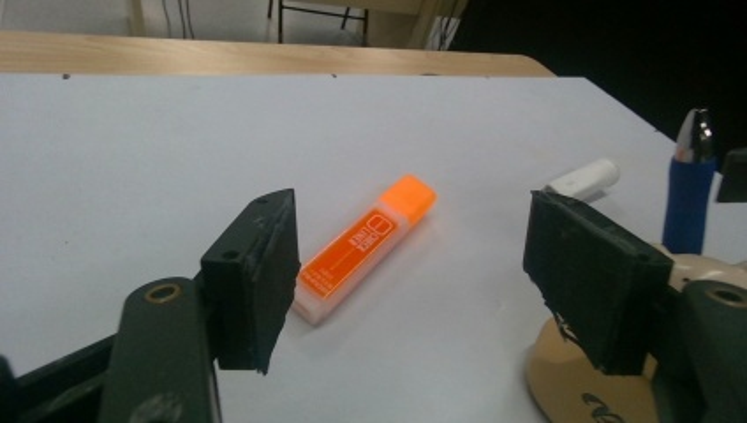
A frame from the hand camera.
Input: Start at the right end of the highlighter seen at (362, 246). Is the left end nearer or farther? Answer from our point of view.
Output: Nearer
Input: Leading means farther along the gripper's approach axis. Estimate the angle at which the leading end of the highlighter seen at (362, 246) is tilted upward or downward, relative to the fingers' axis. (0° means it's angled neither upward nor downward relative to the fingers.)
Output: Upward by 21°
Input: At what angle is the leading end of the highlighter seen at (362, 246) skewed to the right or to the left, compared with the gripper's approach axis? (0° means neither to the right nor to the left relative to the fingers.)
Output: To the right by 36°
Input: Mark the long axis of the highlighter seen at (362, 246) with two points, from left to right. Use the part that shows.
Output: (296, 310) and (425, 184)
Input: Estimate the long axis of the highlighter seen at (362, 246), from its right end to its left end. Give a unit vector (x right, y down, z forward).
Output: x=-0.56, y=0.51, z=-0.65
